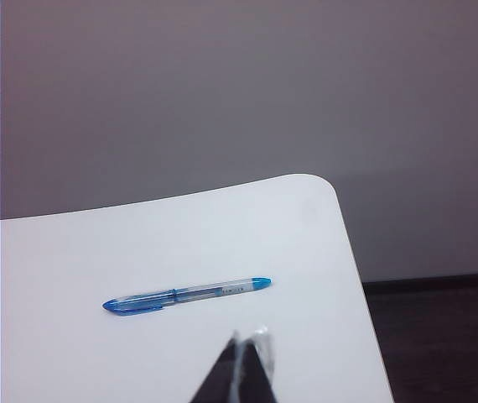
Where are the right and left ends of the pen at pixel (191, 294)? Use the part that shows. (270, 279) and (103, 310)
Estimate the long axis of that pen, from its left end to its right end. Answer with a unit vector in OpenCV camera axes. x=0.99, y=-0.16, z=-0.04
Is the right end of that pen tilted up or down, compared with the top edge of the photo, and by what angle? 10 degrees up
